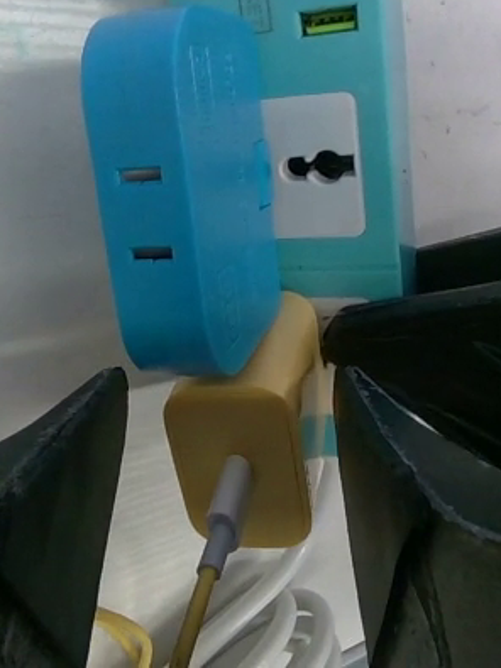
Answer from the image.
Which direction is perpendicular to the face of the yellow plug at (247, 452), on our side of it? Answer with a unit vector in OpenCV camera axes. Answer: x=-0.14, y=0.39, z=-0.91
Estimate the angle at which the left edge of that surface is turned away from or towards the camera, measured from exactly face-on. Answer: Away from the camera by 10°
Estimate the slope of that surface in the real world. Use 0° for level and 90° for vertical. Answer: 38°
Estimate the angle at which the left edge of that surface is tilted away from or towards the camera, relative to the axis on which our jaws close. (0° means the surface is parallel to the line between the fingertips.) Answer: Away from the camera by 7°
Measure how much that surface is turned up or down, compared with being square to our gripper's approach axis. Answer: Up by 31°
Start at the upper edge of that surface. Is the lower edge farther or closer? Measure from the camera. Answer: Farther
